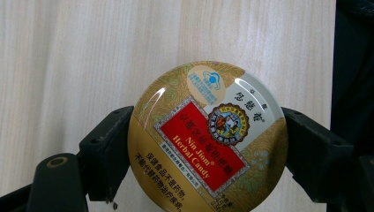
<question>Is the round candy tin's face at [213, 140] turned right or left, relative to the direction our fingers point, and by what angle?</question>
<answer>0 deg</answer>
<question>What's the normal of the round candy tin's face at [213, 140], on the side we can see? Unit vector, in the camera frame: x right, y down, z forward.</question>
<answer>(0.00, 0.01, -1.00)</answer>
